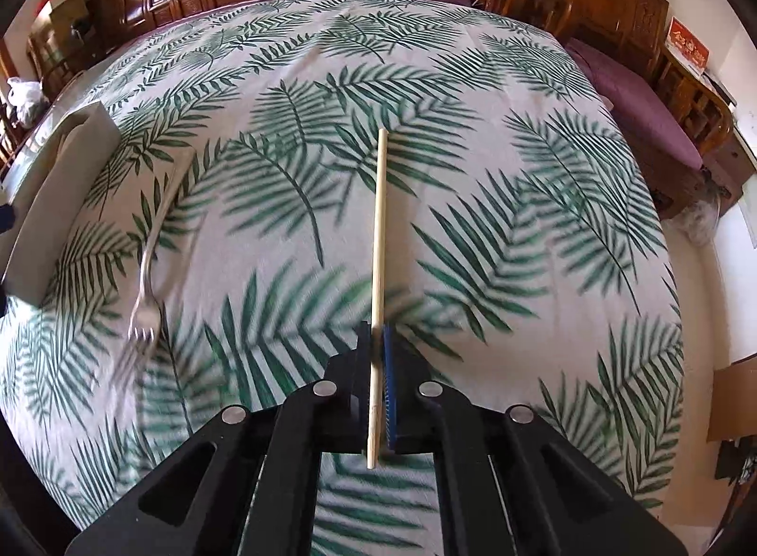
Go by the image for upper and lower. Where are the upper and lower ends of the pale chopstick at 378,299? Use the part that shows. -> 381,127 and 375,468
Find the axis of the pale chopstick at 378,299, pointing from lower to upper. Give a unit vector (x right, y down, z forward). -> (0.02, -0.92, 0.39)
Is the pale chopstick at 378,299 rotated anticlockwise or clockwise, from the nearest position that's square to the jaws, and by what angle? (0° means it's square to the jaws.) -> Clockwise by 1°.
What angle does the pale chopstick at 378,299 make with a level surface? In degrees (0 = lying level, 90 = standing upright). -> 2°.
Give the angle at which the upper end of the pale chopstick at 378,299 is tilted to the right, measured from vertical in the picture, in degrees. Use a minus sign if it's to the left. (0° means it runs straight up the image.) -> 1
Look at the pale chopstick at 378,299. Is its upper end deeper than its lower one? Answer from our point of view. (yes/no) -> Yes.
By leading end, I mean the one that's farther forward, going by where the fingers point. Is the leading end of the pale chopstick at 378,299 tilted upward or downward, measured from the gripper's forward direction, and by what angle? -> Upward by 49°.
